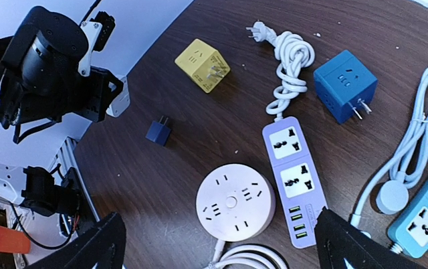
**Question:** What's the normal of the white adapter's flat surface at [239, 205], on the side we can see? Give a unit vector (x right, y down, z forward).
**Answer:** x=-0.43, y=-0.33, z=-0.84

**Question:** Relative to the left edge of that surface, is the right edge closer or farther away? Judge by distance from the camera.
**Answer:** closer

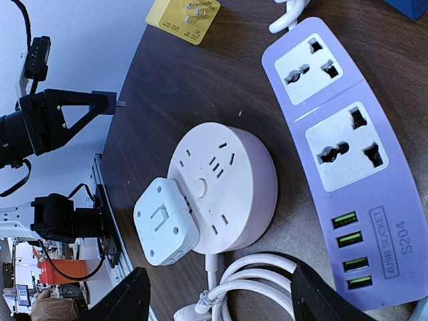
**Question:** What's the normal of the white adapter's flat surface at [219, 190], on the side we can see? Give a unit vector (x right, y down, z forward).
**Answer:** x=-0.73, y=-0.11, z=-0.67

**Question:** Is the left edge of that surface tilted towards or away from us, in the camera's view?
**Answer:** away

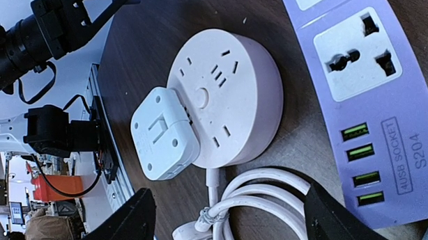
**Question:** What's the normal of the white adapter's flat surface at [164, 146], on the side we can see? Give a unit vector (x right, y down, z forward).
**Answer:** x=-0.63, y=-0.10, z=-0.77

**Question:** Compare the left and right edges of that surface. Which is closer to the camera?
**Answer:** right

